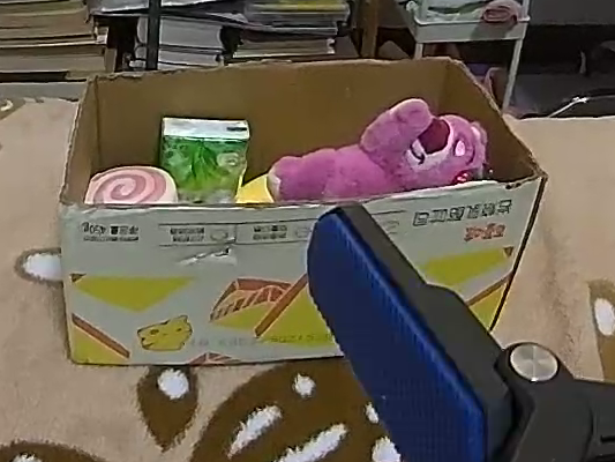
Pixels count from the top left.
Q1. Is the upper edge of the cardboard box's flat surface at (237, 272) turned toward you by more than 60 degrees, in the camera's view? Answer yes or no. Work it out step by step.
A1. Normal (right, down, forward): (0.18, 0.64, -0.75)
Result: no

